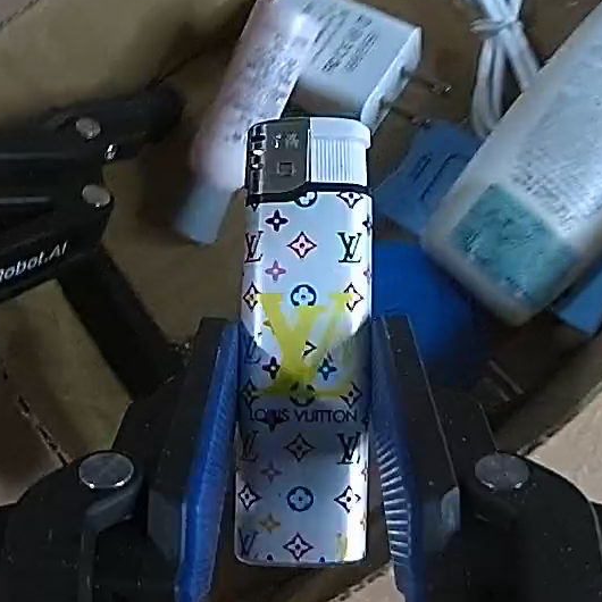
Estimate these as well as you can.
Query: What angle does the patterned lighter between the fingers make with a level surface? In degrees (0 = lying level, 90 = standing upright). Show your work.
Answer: Ends: lower (x=301, y=568); upper (x=312, y=117)
Axis, upper to lower (right, down, forward): (-0.03, 1.00, -0.03)
Up: (-0.12, -0.22, -0.97)
Result: 11 deg
